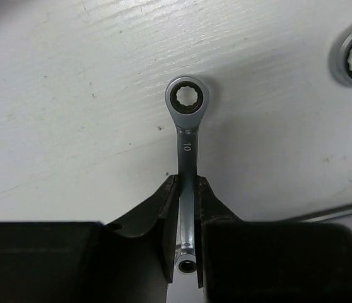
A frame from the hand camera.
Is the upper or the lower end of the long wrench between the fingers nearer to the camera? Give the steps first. Ends: upper (187,76); lower (187,273)
Axis, lower to upper (right, down, forward): (-0.01, -0.94, -0.34)
Result: The upper end.
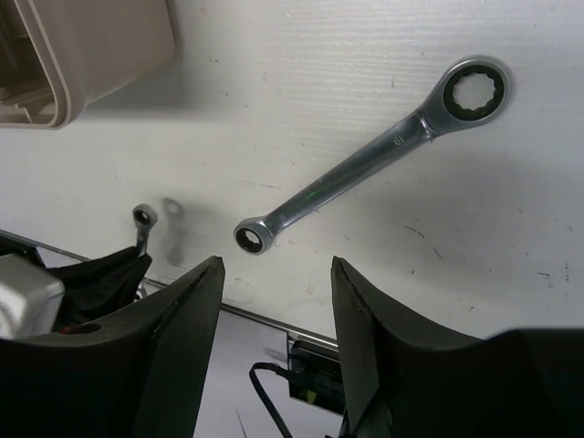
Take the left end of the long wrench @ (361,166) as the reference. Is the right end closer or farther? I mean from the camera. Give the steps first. Ends: right (509,69); left (239,246)
Axis, left to right (right, down, forward): (0.66, -0.42, -0.63)
Result: Closer.
